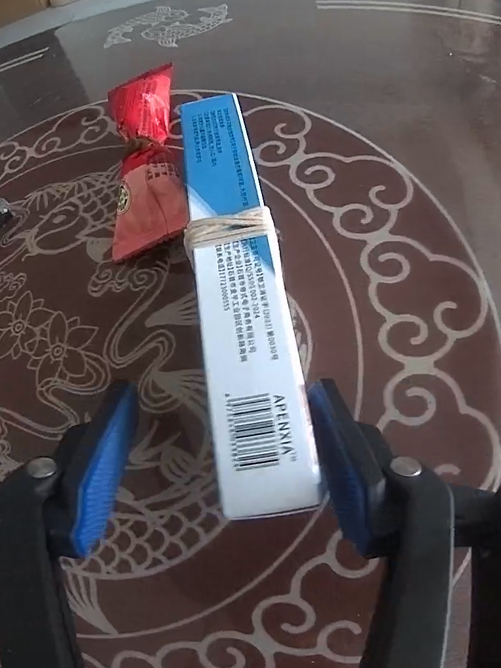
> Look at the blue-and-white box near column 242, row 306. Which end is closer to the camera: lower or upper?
The lower end.
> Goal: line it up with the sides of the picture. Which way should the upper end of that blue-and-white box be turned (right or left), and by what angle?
Turn it right by 9 degrees.
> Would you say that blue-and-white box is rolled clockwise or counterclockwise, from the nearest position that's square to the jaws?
Counterclockwise.
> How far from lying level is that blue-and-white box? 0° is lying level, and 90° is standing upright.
2 degrees.
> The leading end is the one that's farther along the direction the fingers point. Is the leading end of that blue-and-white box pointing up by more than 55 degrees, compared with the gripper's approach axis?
Nope.
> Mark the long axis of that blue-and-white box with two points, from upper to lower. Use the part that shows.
column 208, row 96 and column 272, row 516
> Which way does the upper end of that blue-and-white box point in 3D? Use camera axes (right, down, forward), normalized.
[-0.14, -0.92, 0.36]
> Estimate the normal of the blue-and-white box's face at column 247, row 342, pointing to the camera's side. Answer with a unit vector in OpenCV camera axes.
[-0.13, -0.34, -0.93]
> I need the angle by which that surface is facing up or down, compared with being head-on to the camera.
Up by 19 degrees.
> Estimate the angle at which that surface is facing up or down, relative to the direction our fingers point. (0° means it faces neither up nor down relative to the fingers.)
Up by 42 degrees.
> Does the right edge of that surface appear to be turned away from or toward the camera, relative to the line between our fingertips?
Toward the camera.
